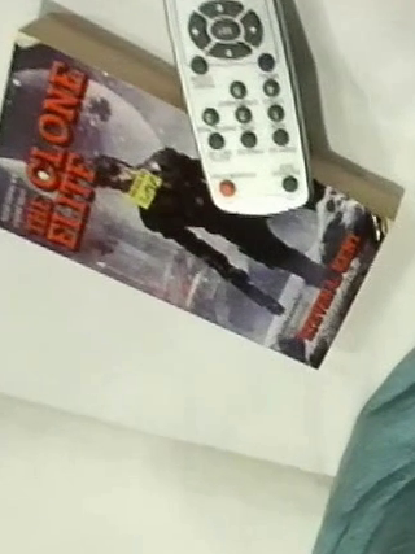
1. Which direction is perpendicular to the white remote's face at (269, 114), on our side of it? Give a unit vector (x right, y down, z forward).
x=-0.21, y=0.34, z=-0.92
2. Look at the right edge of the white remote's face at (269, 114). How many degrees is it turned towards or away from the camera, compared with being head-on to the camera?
10 degrees towards
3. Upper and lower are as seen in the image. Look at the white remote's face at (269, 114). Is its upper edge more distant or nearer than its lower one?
nearer
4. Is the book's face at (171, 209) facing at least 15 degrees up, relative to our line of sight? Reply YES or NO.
NO
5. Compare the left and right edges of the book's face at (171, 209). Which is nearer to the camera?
right
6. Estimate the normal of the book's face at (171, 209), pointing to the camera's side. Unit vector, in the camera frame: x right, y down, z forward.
x=-0.29, y=0.49, z=-0.82
